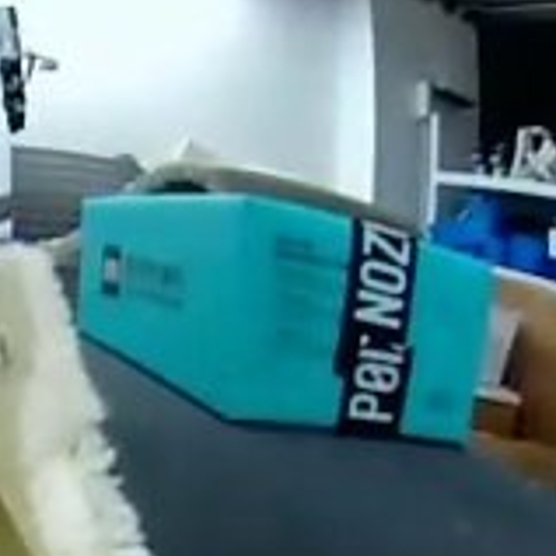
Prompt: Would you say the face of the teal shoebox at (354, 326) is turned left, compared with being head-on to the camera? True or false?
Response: false

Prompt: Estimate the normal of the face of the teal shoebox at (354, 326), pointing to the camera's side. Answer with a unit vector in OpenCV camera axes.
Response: (0.51, 0.10, -0.85)

